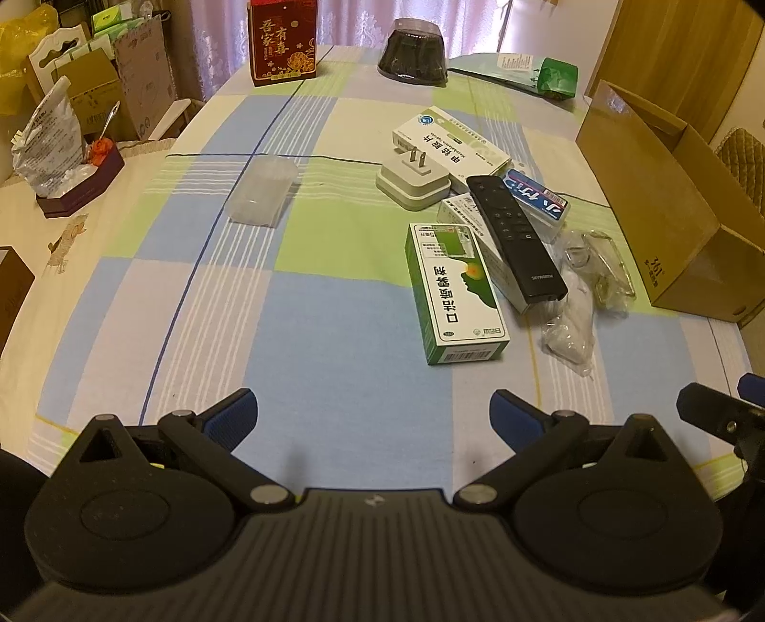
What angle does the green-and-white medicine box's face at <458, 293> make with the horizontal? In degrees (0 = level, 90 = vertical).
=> 1°
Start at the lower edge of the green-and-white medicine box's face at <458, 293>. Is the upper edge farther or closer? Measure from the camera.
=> Farther
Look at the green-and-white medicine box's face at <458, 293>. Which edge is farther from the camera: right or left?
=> Right
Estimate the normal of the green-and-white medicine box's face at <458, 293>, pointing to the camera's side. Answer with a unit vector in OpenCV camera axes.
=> [0.10, -0.53, -0.84]
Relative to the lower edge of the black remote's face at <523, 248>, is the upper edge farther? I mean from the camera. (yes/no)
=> Yes
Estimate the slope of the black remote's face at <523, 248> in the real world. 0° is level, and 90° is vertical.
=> 6°
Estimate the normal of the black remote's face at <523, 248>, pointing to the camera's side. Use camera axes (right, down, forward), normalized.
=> [0.01, -0.58, -0.82]
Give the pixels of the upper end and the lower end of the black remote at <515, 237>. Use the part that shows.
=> <477, 171> and <548, 305>
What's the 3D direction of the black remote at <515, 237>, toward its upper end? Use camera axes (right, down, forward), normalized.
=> [-0.13, -0.81, 0.57]
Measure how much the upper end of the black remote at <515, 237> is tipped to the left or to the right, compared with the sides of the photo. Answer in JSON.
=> {"direction": "left", "degrees": 28}
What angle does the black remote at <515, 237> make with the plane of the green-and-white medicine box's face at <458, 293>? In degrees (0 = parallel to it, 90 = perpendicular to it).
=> 3°
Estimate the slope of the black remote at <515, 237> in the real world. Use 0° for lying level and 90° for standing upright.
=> 4°
